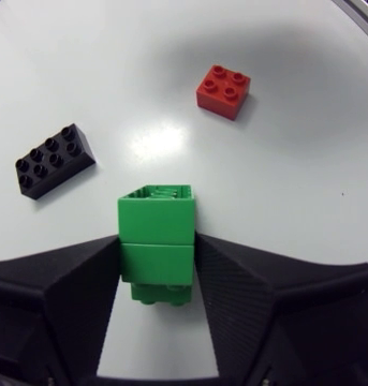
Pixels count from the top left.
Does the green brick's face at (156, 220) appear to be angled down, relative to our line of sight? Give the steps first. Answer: Normal (right, down, forward): [-0.03, 0.08, -1.00]
Result: Yes
